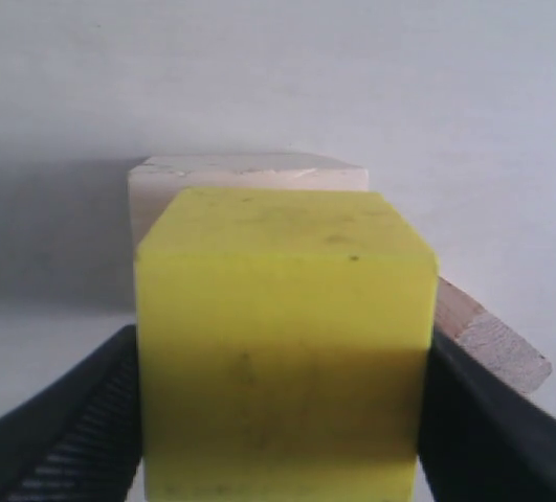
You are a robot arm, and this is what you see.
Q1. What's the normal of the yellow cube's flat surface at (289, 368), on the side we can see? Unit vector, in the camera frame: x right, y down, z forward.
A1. (0.06, 0.28, -0.96)

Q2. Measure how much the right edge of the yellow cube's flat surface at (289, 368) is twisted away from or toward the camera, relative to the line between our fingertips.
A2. Away by 4 degrees

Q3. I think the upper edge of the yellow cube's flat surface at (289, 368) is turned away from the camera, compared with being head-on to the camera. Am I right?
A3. Nope

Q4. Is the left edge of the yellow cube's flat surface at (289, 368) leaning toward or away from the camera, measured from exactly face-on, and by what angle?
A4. Toward by 5 degrees

